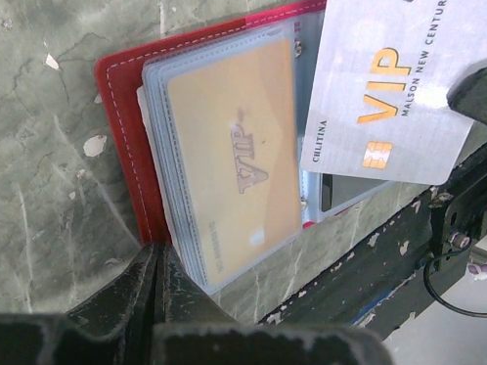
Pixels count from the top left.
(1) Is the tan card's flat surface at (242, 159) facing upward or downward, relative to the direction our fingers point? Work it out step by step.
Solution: Normal (right, down, forward): (0.66, 0.28, -0.69)
Fingers: (-0.10, -0.72, 0.68)
Result: upward
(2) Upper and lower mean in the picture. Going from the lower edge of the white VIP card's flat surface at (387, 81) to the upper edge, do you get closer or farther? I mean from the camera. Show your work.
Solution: Normal (right, down, forward): (-0.15, 0.49, -0.86)
Result: closer
